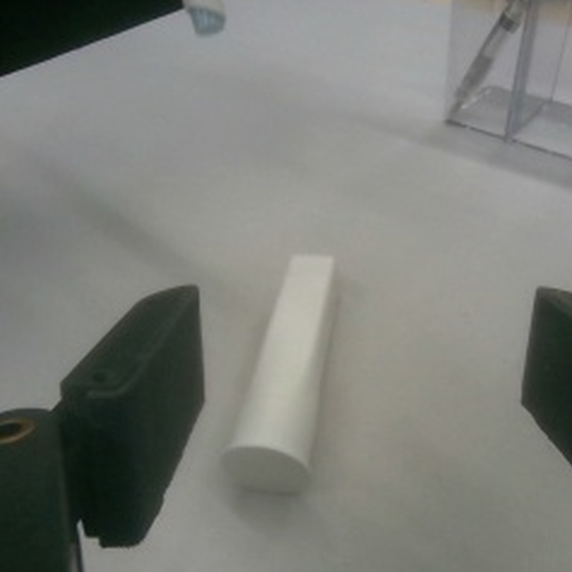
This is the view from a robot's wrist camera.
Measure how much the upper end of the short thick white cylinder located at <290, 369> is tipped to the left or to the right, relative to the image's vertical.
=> Right by 13 deg
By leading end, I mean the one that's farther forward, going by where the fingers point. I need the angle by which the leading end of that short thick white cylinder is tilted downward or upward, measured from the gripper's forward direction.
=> Up by 24 deg
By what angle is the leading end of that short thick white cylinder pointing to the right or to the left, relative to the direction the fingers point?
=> Right by 9 deg
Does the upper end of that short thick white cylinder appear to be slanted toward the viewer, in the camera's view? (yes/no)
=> No
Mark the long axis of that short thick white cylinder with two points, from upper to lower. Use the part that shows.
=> <316, 255> and <262, 491>
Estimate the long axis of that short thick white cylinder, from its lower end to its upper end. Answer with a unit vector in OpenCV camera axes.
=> x=0.19, y=-0.67, z=0.72
